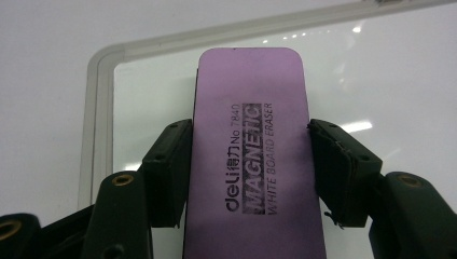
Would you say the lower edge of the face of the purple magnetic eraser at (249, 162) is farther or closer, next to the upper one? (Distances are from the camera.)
Closer

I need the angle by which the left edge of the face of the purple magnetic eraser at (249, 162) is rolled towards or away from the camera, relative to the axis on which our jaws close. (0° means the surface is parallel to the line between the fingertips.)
0 deg

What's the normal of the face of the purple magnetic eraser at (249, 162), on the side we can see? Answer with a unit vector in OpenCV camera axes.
x=0.00, y=-0.39, z=-0.92

